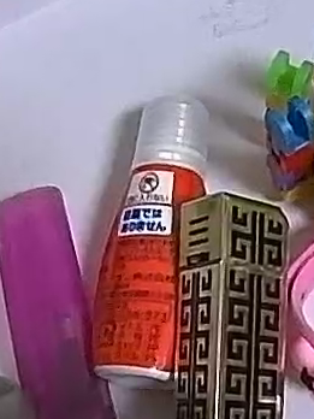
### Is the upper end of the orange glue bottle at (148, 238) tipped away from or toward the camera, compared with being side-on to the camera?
away

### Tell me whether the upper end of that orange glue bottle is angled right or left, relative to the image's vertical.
right

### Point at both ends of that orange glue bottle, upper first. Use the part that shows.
(179, 98) and (119, 378)

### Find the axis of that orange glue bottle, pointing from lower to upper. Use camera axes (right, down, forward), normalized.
[0.19, -0.89, 0.41]

